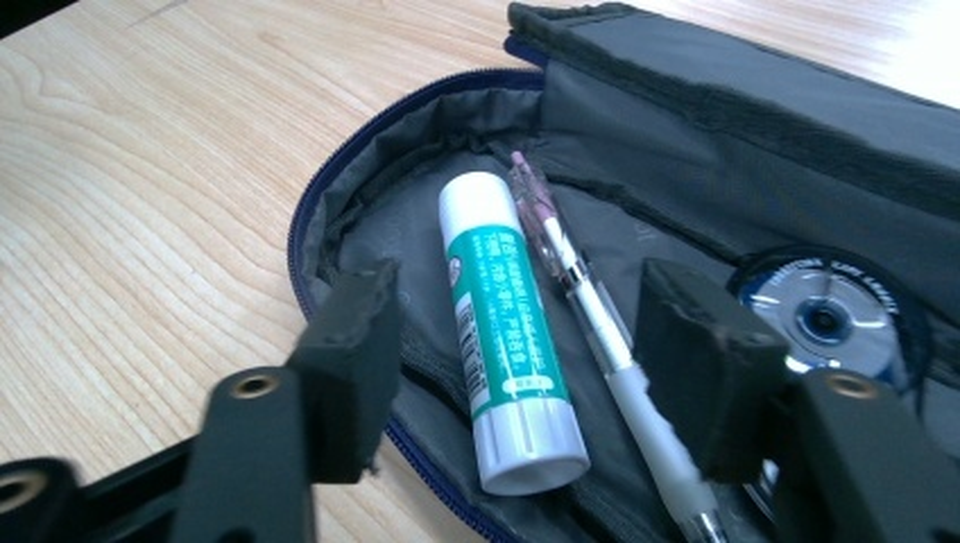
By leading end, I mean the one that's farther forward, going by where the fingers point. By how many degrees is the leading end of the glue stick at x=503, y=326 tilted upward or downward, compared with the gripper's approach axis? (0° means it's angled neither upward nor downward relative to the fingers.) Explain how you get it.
Ends: upper x=467, y=173; lower x=542, y=492
Axis, lower to upper (right, down, forward): [-0.17, -0.78, 0.61]
Fingers: [-0.01, -0.31, 0.95]
Result: 34° upward
